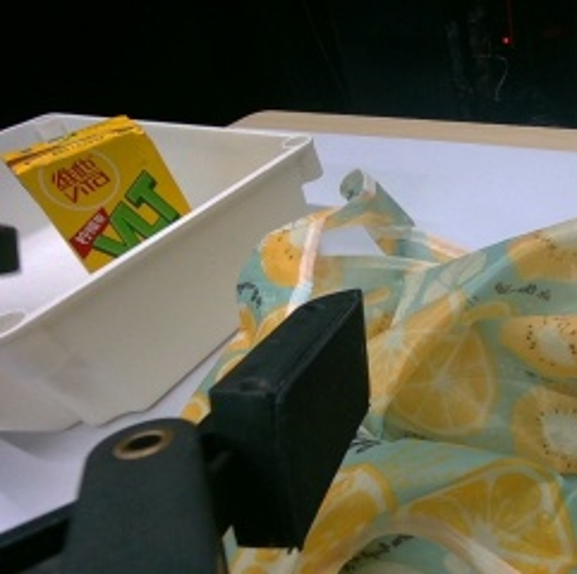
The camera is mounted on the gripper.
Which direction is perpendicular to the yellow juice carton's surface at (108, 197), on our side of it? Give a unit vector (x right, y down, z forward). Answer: [0.61, 0.22, -0.76]
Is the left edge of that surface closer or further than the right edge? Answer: closer
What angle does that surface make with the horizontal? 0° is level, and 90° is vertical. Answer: 88 degrees
